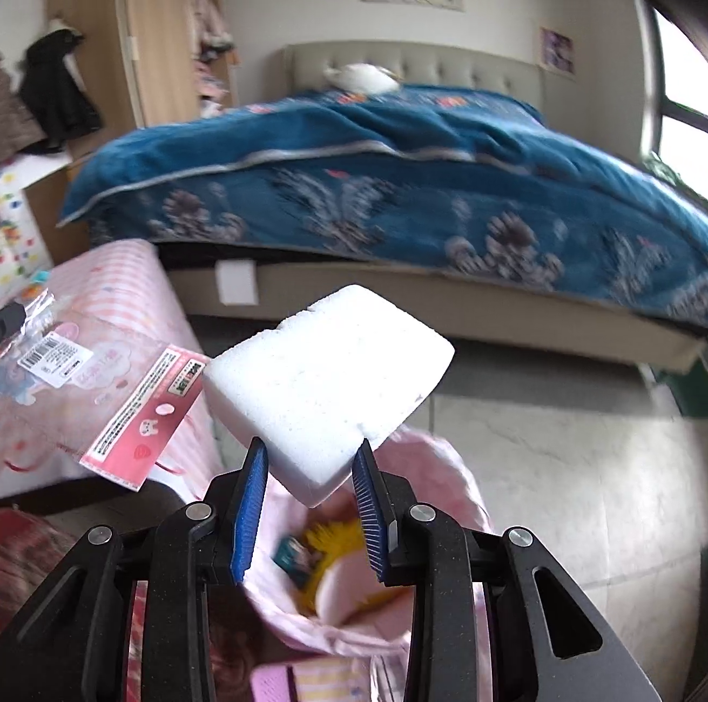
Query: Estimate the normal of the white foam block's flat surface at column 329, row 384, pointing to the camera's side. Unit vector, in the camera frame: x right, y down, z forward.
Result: [0.19, -0.69, -0.70]
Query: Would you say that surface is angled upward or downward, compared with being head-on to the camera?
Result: up
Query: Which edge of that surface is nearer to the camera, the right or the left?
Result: the left edge
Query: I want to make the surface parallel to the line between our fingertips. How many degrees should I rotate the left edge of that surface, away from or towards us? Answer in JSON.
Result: {"turn": "away", "degrees": 5}
